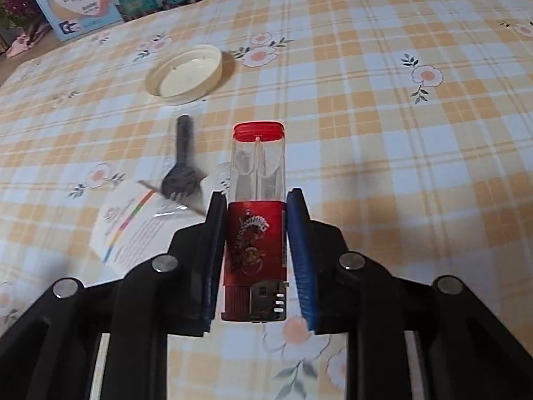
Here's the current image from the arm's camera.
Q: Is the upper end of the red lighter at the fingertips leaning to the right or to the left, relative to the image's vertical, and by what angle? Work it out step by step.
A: Ends: upper <257, 121>; lower <255, 321>
Result: 0°.
